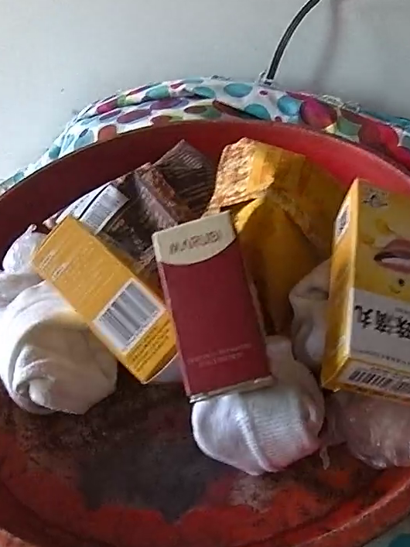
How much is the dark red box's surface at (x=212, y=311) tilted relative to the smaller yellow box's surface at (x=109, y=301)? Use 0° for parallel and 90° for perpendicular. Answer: 7°.
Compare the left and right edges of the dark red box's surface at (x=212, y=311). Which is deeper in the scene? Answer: Left.
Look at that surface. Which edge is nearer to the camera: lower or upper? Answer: Lower.
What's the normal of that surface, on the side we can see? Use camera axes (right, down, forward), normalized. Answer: x=-0.17, y=-0.32, z=-0.93
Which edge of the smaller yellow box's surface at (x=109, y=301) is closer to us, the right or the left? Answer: Right.
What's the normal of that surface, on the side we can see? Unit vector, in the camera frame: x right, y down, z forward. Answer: x=-0.26, y=-0.23, z=-0.94
